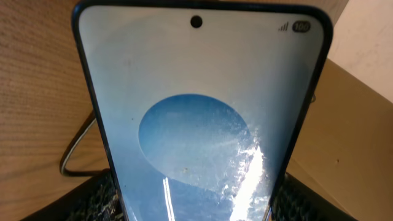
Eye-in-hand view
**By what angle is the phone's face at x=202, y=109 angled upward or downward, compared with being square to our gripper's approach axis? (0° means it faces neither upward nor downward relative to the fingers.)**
downward by 2 deg

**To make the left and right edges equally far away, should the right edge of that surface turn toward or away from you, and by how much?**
turn it away from me by 2 deg

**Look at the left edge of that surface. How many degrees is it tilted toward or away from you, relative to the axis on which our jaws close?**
away from me by 3 deg

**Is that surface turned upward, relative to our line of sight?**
no

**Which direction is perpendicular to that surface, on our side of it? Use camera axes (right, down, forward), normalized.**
x=-0.06, y=0.46, z=-0.88

